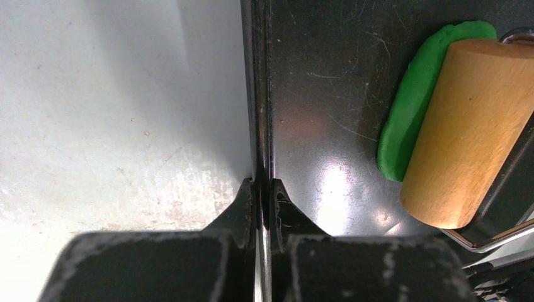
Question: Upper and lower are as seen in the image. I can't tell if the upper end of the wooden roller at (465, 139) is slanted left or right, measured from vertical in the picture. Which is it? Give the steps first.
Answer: Ends: upper (505, 40); lower (431, 225)
Result: Right.

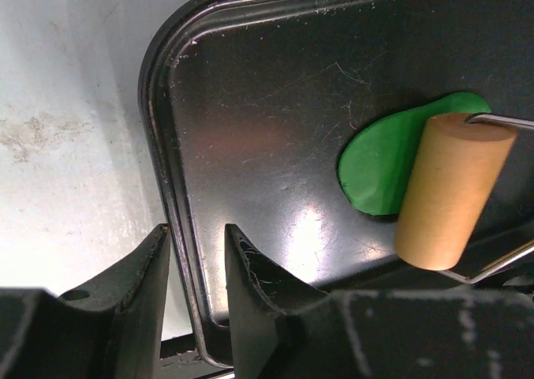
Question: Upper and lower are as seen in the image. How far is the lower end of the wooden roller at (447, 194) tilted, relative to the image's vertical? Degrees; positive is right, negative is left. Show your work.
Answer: Ends: lower (425, 269); upper (470, 114)
Result: -16

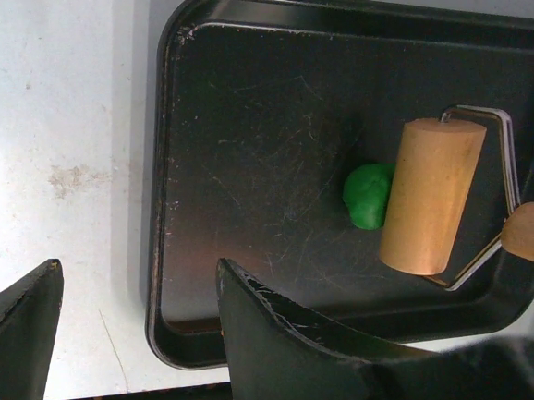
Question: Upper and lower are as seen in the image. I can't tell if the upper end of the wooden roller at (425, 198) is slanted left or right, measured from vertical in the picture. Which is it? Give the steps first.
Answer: Ends: upper (443, 119); lower (409, 272)
Result: Right.

